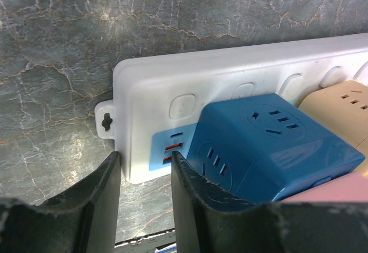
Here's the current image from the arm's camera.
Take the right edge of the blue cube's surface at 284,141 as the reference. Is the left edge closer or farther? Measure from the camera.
closer
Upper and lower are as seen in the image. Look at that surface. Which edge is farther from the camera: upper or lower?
the upper edge
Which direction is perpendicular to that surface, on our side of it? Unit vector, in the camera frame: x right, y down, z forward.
x=0.19, y=-0.75, z=-0.63
